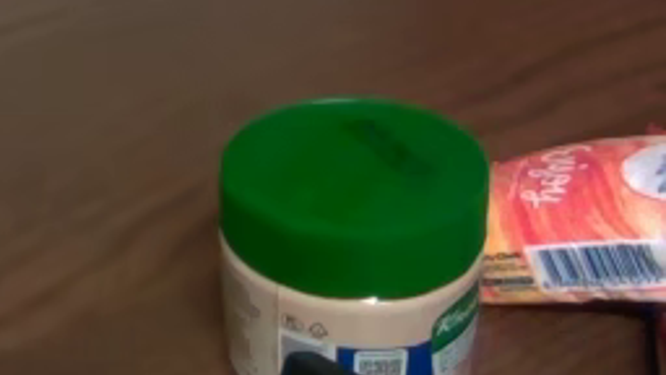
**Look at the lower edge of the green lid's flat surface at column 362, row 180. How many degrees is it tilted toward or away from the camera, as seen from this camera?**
49 degrees toward

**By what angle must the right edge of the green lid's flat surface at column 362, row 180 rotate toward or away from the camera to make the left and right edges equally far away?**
Turn it 3 degrees toward the camera

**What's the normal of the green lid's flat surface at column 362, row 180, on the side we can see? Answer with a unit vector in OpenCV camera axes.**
[0.02, -0.75, -0.67]

